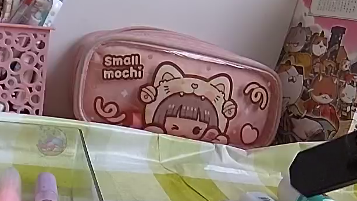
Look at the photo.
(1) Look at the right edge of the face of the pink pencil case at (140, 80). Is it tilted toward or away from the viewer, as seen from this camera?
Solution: Away
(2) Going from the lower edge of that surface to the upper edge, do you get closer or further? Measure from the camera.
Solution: Closer
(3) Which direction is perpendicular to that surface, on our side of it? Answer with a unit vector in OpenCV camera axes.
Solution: (0.28, 0.22, -0.93)
